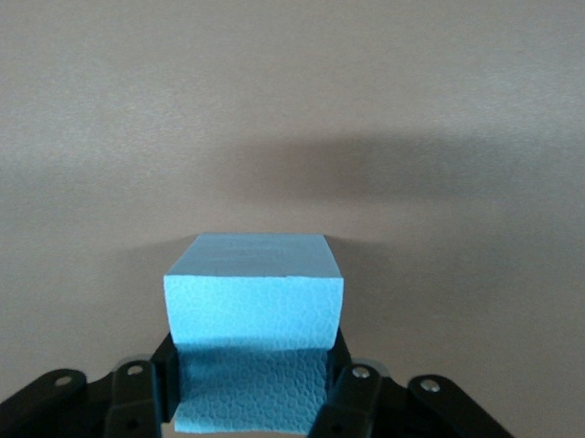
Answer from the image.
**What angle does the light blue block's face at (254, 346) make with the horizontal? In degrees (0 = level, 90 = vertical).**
4 degrees

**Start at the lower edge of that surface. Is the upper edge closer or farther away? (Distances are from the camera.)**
Closer

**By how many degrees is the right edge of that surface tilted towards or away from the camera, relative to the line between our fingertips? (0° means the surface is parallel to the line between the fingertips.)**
0 degrees

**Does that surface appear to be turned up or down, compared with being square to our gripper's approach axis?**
Down

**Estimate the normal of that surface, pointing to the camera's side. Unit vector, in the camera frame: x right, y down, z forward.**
[0.03, 0.25, -0.97]

